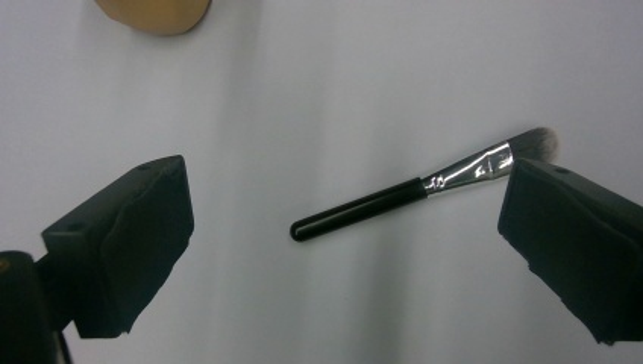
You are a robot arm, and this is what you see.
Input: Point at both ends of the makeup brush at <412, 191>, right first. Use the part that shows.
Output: <557, 139> and <291, 235>
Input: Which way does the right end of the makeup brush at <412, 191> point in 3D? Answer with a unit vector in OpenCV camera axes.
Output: [0.93, -0.35, -0.10]
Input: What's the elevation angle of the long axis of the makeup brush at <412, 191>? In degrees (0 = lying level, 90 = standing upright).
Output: 3 degrees
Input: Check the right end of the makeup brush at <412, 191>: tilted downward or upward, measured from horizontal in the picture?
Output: upward
